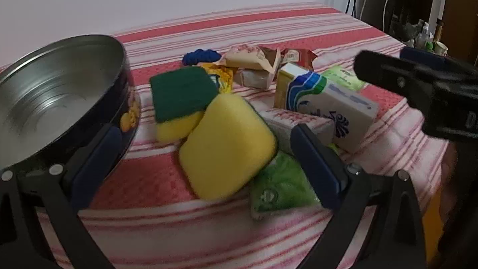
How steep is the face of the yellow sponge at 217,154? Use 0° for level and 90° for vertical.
52 deg

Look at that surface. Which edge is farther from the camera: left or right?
the left edge

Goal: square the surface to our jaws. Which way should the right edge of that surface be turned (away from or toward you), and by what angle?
turn it 47 deg away from me

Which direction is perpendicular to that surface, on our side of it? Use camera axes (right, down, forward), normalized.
(-0.61, -0.02, -0.80)

